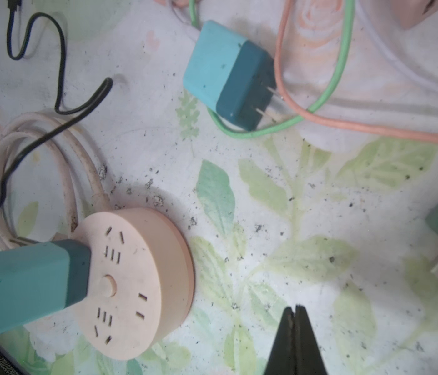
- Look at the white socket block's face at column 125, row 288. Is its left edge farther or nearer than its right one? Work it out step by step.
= Normal (right, down, forward): x=-0.61, y=0.01, z=-0.79
Result: Farther
